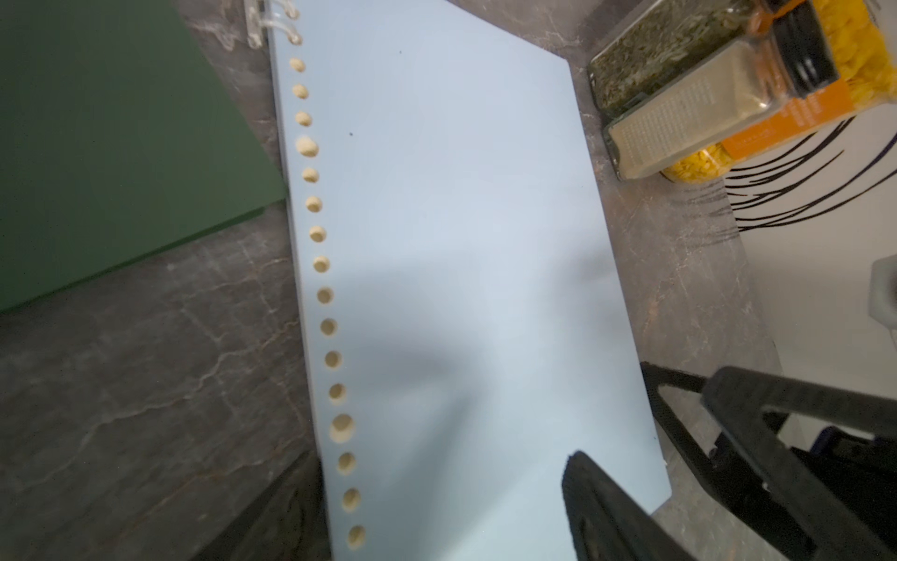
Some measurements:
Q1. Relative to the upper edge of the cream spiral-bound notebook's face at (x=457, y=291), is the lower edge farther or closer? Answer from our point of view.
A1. Closer

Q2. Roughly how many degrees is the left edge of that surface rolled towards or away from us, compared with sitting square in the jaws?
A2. Towards us by 32 degrees

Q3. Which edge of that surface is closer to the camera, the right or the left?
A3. The left edge

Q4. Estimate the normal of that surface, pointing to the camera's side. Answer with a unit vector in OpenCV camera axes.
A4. [0.54, -0.21, -0.82]

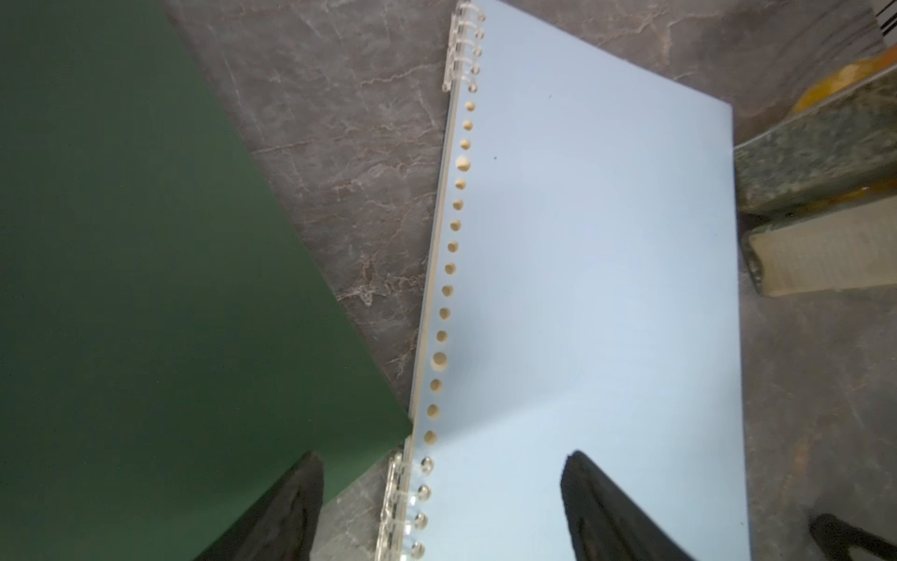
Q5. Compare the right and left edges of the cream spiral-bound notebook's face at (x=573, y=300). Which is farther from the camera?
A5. The right edge

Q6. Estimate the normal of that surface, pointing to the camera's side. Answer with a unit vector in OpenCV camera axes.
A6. [0.25, -0.14, -0.96]

